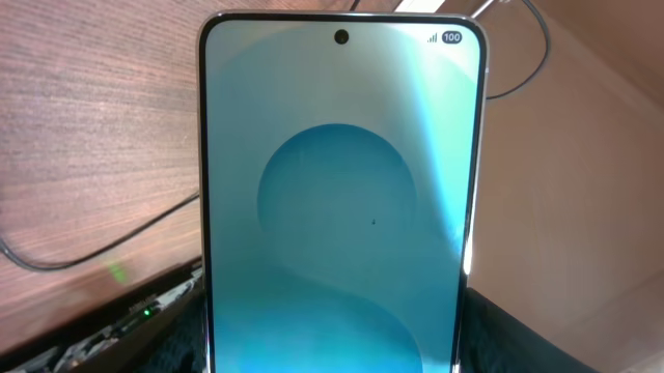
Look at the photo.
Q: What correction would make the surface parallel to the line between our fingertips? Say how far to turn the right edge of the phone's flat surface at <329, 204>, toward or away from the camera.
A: turn it toward the camera by 1 degree
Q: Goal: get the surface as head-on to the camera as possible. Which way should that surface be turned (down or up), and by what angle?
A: turn it up by 11 degrees
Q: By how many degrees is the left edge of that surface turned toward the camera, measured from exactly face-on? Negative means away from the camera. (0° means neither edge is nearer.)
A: 0
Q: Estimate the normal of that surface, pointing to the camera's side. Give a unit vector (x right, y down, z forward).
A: (0.01, 0.14, -0.99)
